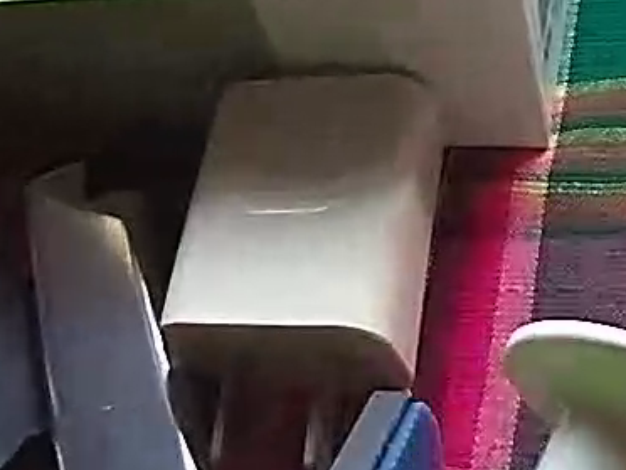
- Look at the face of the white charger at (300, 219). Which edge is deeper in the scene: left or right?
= the left edge
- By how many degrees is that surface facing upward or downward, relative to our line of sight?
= 34 degrees upward
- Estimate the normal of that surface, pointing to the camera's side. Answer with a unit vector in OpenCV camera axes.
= (-0.30, -0.52, -0.80)
